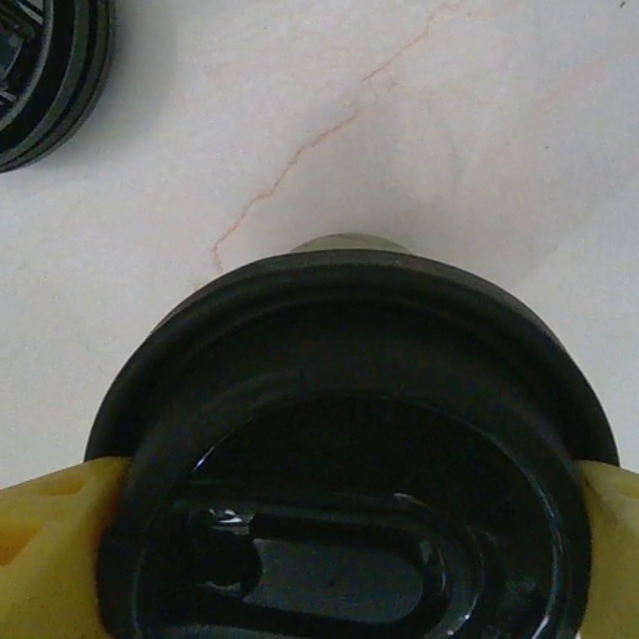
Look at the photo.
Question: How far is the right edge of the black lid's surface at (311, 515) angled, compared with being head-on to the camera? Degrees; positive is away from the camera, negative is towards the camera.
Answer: -2

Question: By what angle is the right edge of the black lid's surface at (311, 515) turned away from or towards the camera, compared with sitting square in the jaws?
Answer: 1 degree away.

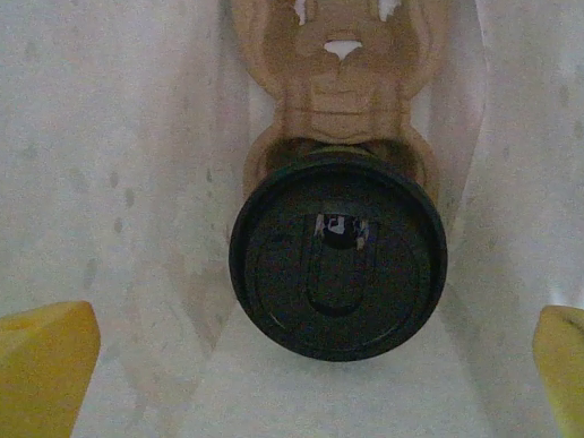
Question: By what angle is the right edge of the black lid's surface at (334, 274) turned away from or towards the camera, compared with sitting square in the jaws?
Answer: 5 degrees towards.

